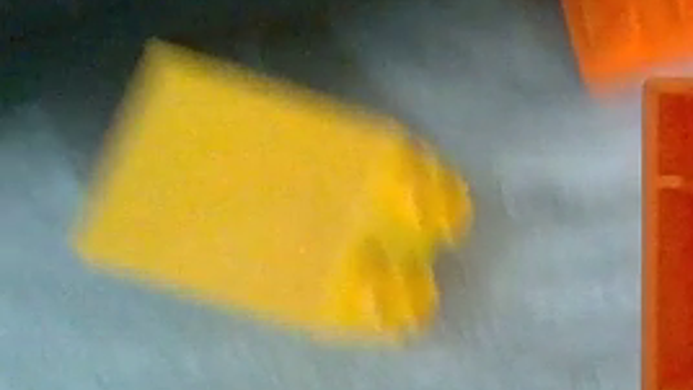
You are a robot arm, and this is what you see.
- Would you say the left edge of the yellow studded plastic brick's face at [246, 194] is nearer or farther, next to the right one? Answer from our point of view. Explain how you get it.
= Normal (right, down, forward): (-0.39, -0.17, -0.91)
Result: farther
